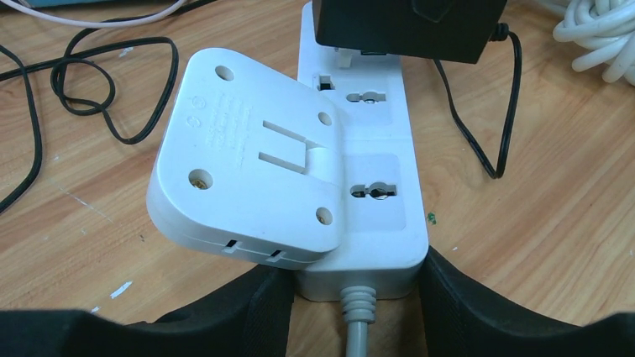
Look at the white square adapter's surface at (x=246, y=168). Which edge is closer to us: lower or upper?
lower
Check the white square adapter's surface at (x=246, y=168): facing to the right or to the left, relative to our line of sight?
right
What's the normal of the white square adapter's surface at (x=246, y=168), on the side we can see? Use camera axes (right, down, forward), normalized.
(0.52, -0.49, -0.69)
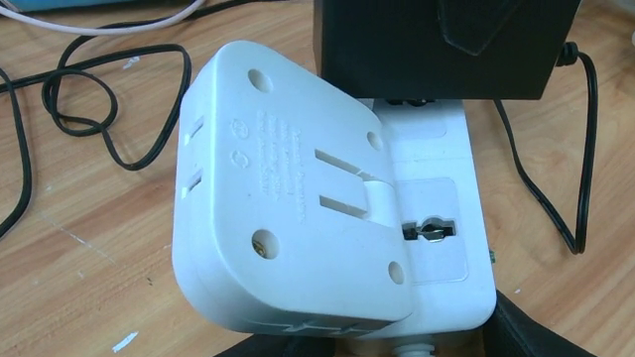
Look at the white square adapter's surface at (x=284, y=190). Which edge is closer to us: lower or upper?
lower
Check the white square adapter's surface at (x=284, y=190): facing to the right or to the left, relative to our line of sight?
right
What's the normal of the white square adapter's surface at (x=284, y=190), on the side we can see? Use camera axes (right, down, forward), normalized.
(0.62, -0.47, -0.63)
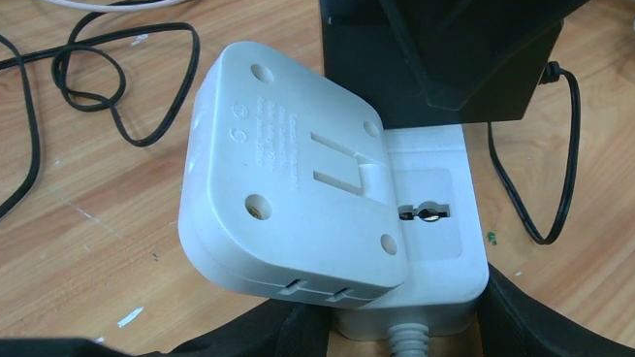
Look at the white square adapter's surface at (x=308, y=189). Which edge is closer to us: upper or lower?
lower
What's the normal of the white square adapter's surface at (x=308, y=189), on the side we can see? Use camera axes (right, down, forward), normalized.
(0.53, -0.54, -0.65)
